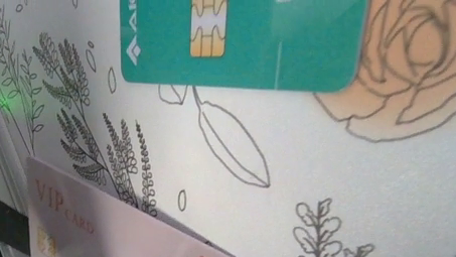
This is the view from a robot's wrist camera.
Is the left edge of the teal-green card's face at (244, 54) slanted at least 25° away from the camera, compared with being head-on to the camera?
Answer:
yes
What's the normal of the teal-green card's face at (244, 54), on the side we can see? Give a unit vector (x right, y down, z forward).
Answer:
(-0.67, 0.07, -0.74)
